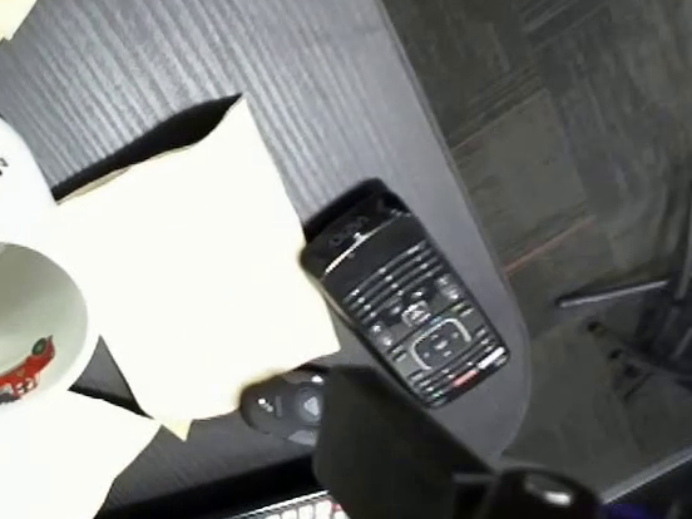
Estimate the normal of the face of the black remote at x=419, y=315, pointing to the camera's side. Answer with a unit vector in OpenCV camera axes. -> [0.55, 0.43, -0.71]
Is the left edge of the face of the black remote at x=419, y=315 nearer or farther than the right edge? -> Nearer
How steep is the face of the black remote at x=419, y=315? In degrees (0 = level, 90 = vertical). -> 6 degrees
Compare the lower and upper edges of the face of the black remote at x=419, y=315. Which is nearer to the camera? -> Upper
